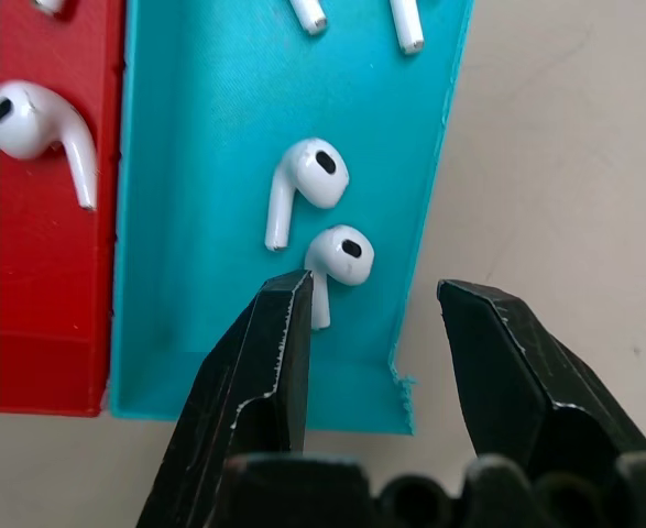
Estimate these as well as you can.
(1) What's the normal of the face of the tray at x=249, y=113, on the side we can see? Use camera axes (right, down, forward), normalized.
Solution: [0.06, 0.24, -0.97]
